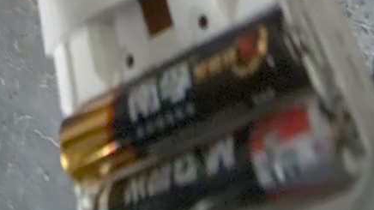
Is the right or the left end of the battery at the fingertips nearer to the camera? the right end
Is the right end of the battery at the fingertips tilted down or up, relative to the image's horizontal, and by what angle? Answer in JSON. {"direction": "up", "degrees": 26}
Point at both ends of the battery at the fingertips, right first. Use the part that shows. (295, 41) and (60, 157)
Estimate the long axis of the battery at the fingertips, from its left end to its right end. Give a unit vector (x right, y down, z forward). x=0.81, y=-0.34, z=-0.47
